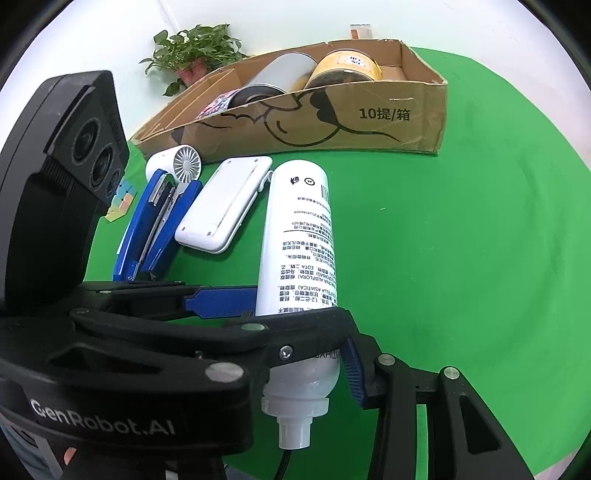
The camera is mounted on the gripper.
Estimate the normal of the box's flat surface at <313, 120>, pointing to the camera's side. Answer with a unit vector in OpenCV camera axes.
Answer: x=-0.23, y=0.83, z=-0.50
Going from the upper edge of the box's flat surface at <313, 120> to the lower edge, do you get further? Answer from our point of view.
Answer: Yes
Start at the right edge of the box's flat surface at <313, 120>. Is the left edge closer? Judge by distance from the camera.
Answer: No
